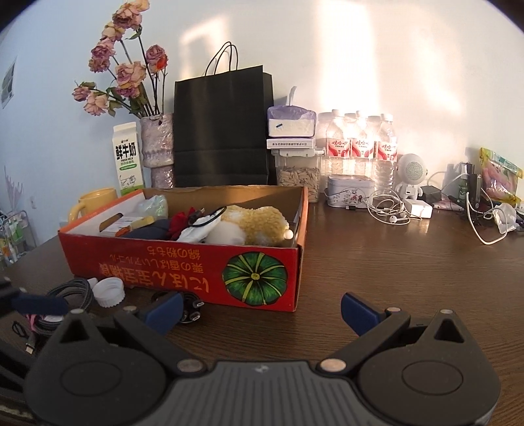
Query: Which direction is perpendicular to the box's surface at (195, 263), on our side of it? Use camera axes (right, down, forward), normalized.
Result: (-0.18, 0.36, -0.92)
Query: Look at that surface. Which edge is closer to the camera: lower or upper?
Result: Upper.
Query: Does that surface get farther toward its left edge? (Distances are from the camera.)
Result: Yes.
